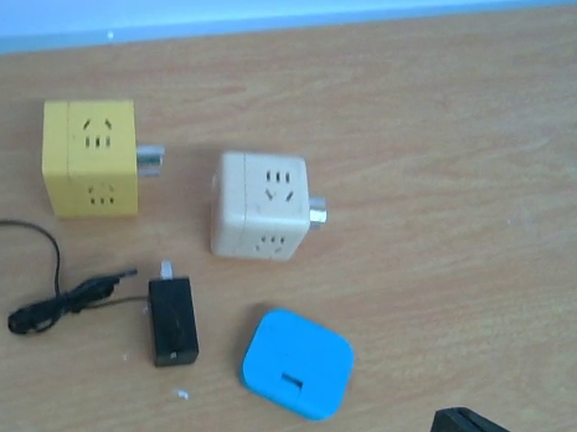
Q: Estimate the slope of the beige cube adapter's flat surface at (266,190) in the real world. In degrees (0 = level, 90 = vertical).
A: 2 degrees
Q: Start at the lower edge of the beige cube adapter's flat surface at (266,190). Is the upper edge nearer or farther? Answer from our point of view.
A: farther
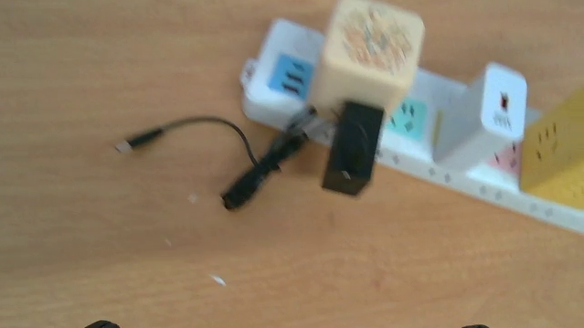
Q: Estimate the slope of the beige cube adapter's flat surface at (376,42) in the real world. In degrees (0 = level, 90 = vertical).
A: 3 degrees
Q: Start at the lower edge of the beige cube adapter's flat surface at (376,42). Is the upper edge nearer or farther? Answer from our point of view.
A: farther
